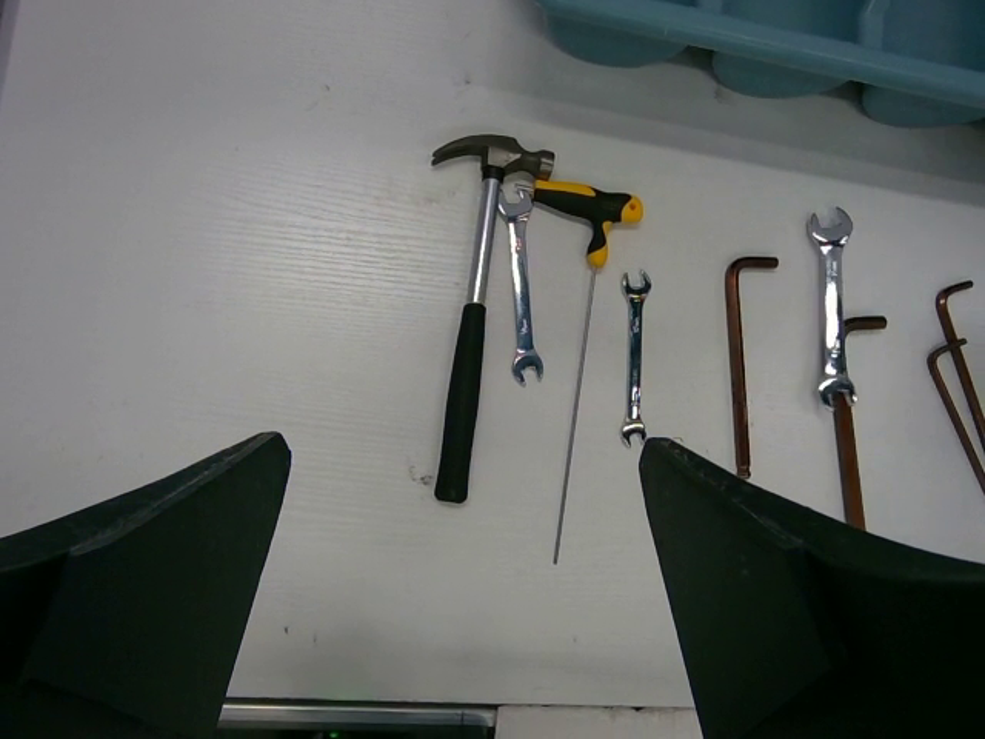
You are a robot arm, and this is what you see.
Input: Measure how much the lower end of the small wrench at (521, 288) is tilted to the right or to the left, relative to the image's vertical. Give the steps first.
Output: Ends: lower (528, 385); upper (513, 187)
Result: 4 deg right
